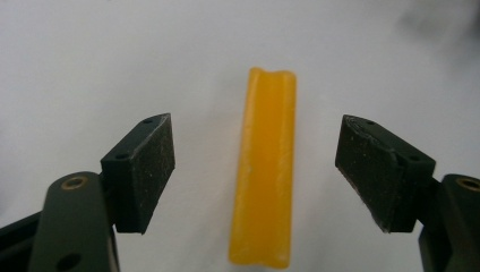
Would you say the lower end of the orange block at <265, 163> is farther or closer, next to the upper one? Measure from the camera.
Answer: Closer.
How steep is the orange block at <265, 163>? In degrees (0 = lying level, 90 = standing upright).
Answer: 0°.
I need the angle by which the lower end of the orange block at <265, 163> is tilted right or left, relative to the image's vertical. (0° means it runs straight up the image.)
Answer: 4° left.
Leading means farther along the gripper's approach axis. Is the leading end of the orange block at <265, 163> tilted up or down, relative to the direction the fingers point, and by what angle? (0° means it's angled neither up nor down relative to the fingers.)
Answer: 55° up.
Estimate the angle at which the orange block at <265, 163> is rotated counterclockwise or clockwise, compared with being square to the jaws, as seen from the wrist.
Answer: 7° clockwise.
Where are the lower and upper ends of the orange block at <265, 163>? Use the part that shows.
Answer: <257, 266> and <272, 69>
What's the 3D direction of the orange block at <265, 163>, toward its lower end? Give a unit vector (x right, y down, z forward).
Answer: x=-0.10, y=0.95, z=-0.30
